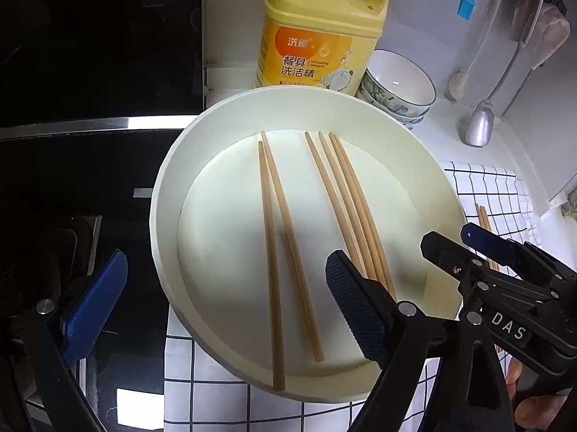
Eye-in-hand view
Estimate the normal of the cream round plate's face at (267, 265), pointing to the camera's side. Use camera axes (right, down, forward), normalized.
(0.24, -0.44, -0.86)
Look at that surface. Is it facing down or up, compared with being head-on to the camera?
Up
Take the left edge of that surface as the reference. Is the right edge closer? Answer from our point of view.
No
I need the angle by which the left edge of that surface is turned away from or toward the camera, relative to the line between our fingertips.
Toward by 2°
